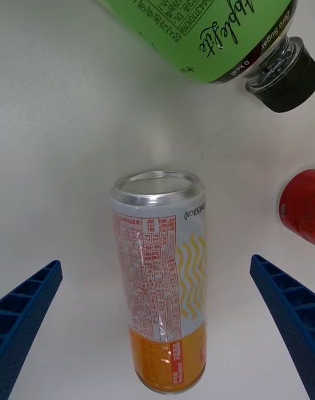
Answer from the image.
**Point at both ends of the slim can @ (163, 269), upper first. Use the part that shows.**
(156, 171) and (170, 393)

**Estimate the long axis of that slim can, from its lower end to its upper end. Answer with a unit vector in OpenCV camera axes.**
(-0.06, -0.94, -0.34)

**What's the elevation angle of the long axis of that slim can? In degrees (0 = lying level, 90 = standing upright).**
1 deg

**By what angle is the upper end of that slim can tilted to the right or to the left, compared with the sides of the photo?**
Left by 4 deg

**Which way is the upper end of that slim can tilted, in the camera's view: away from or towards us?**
Towards

